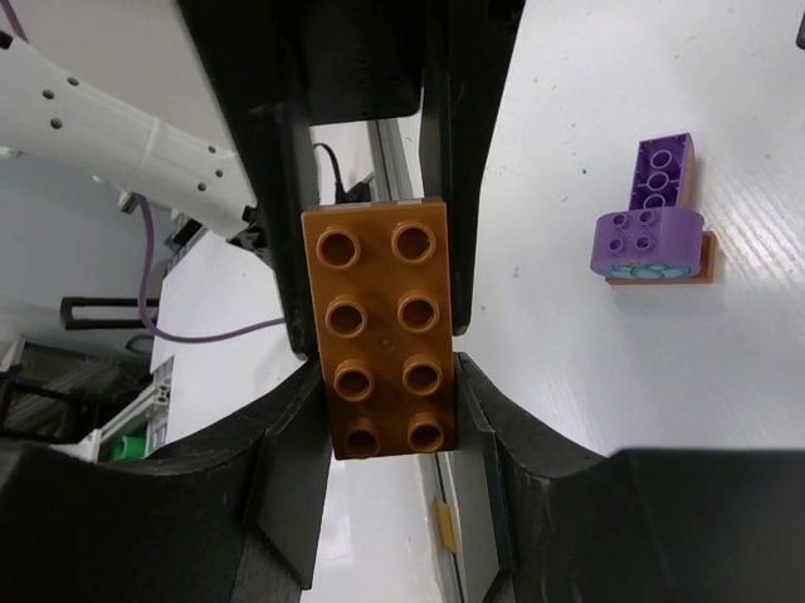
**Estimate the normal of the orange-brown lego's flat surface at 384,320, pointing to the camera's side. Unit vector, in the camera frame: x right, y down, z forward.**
(0.03, 0.27, -0.96)

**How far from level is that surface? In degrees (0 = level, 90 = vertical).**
58 degrees

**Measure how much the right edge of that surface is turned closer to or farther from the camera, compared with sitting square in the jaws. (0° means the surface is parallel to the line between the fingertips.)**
4 degrees farther from the camera

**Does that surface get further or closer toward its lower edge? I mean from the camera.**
Further

